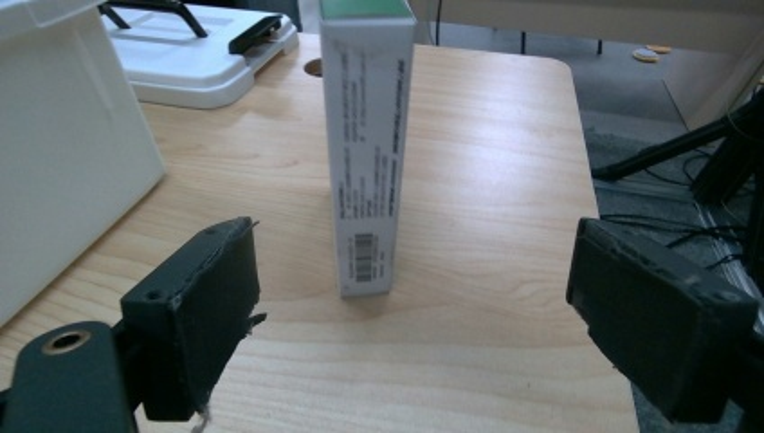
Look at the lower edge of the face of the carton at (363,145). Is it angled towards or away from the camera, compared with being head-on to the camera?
Away from the camera
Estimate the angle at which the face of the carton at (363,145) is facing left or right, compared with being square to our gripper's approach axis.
Right by 9 degrees
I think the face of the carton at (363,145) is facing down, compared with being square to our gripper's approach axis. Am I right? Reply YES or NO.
YES
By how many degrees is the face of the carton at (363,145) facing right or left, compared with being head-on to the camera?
Right by 7 degrees
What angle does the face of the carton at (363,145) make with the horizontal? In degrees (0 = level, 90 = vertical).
90 degrees
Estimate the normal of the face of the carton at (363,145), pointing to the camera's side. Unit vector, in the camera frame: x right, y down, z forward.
[0.14, 0.70, -0.70]
